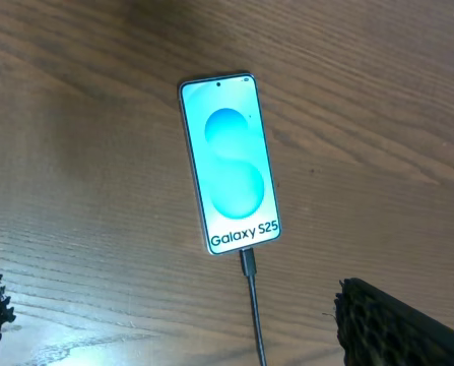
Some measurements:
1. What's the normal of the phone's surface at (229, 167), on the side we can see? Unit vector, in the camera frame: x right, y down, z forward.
[0.40, 0.02, -0.92]
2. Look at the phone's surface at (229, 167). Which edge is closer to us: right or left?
the left edge
